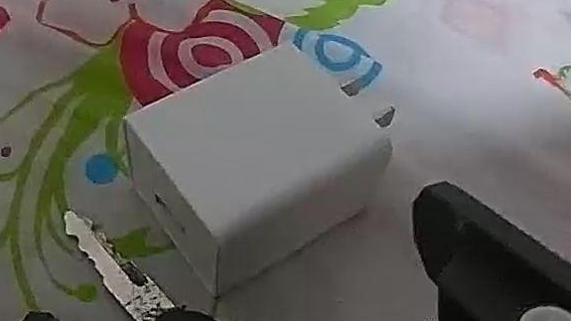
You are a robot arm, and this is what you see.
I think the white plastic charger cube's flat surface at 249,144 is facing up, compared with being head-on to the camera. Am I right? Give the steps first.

Normal (right, down, forward): [0.10, -0.62, -0.78]
Result: Yes.

